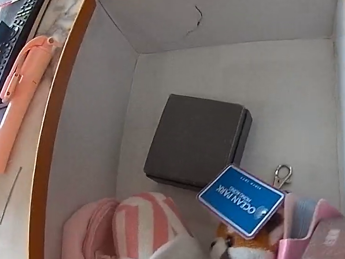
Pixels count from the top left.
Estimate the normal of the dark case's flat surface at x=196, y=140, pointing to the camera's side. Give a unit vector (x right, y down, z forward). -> [-0.38, -0.38, -0.84]
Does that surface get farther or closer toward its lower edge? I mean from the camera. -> closer
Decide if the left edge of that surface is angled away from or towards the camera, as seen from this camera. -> away
